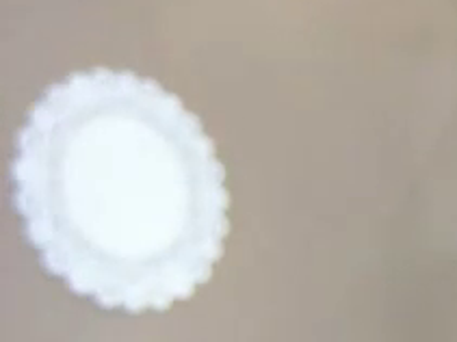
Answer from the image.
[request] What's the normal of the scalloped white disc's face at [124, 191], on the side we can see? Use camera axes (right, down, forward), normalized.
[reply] [0.53, -0.41, -0.75]
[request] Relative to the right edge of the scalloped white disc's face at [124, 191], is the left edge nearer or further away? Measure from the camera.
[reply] Nearer
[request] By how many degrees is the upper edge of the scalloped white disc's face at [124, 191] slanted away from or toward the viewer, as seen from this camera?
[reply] Away by 26 degrees
